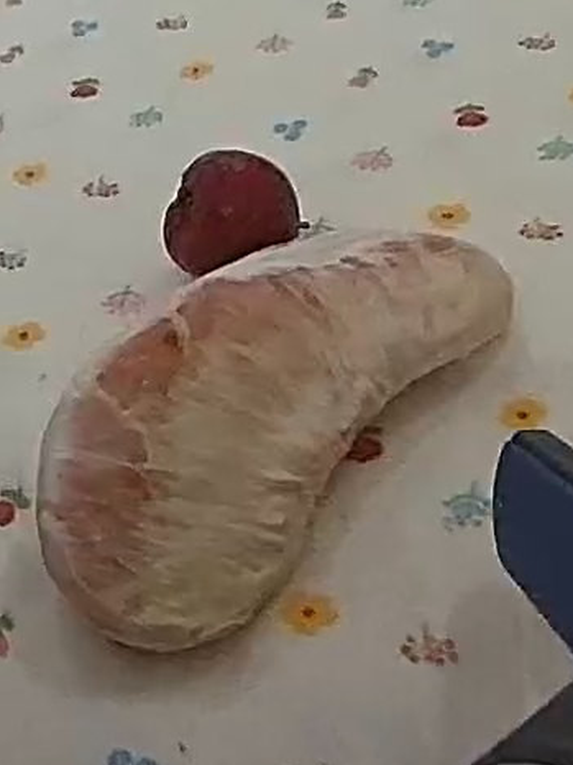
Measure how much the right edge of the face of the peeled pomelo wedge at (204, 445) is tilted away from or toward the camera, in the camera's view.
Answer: away from the camera by 4 degrees
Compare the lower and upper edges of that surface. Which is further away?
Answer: the upper edge
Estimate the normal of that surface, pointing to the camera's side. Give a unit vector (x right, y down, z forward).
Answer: x=0.12, y=-0.45, z=-0.88
